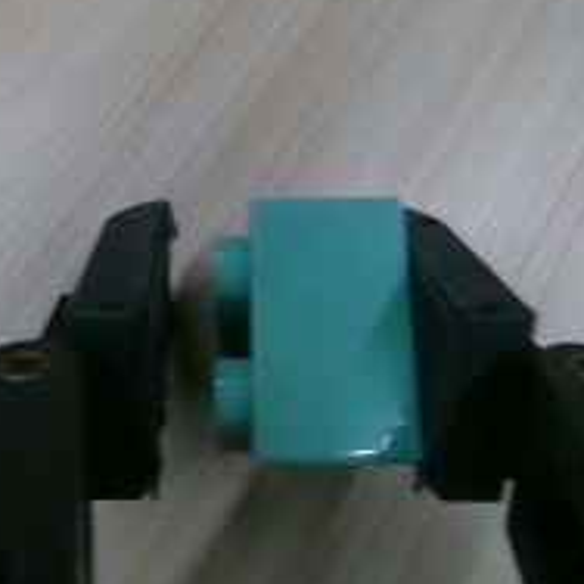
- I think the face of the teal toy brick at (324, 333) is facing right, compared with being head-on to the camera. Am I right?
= Yes.
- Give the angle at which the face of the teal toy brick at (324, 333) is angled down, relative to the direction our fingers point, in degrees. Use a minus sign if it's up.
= -39
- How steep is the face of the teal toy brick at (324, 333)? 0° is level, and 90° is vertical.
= 5°.
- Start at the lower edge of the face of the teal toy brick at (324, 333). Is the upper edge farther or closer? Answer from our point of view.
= Farther.
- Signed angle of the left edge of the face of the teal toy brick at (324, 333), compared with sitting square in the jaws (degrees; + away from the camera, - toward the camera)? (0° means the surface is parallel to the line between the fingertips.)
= 0
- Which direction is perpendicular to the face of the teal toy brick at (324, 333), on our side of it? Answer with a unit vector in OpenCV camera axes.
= (0.11, -0.28, -0.95)
